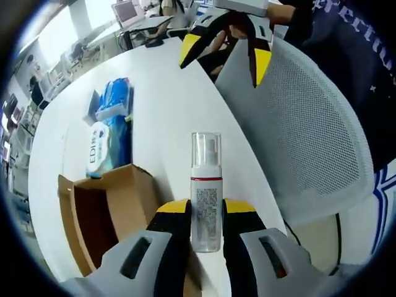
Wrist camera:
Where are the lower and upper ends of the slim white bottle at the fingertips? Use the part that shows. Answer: <206, 252> and <207, 132>
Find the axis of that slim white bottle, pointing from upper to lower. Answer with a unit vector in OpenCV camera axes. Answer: [-0.02, 0.98, -0.20]
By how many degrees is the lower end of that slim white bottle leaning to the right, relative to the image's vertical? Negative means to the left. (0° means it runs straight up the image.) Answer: -1
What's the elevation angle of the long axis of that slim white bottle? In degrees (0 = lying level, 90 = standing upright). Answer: 11 degrees
